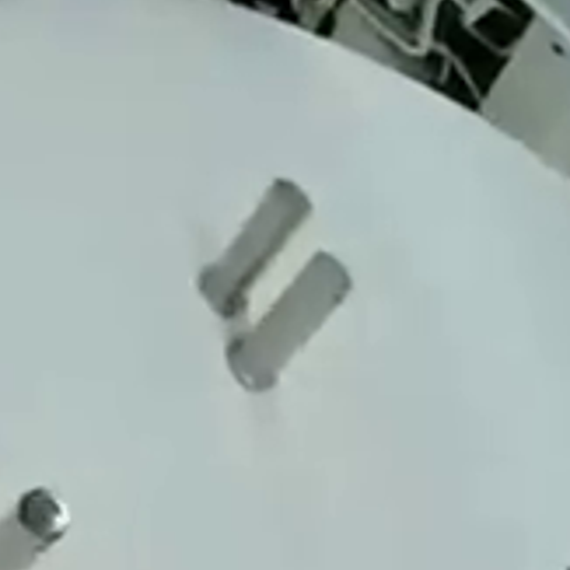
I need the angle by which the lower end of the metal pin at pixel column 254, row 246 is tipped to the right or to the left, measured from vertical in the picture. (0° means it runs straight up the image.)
36° to the left

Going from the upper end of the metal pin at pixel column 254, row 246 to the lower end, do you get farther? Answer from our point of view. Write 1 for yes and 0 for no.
1

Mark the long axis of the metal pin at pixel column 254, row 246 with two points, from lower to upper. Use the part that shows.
column 210, row 305 and column 297, row 186

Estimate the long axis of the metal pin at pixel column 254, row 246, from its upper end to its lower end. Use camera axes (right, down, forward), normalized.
(-0.58, 0.63, 0.52)

